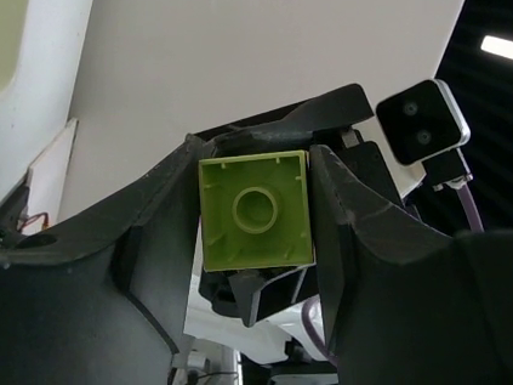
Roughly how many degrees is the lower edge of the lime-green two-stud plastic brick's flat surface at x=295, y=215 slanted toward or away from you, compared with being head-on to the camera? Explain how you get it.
Normal (right, down, forward): [-0.12, 0.06, -0.99]
Result: 6 degrees away

